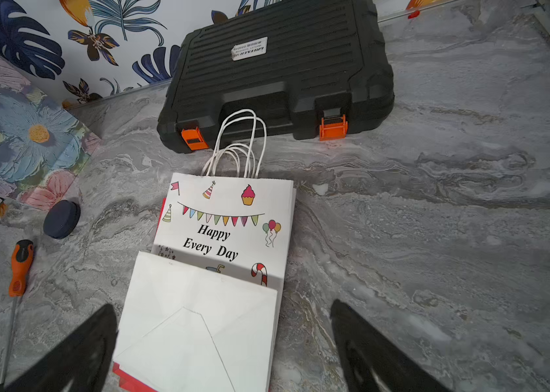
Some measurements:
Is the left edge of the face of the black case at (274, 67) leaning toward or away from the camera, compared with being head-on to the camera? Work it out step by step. Normal (right, down, forward): x=-0.15, y=-0.44, z=-0.89
Result: Away
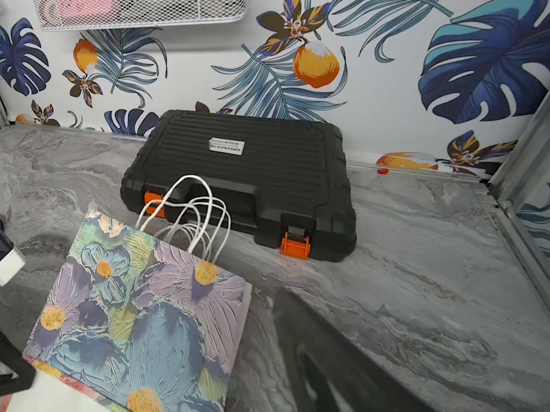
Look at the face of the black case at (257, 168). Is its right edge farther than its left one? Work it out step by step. Normal (right, down, forward): x=0.14, y=-0.72, z=-0.67
Result: Yep
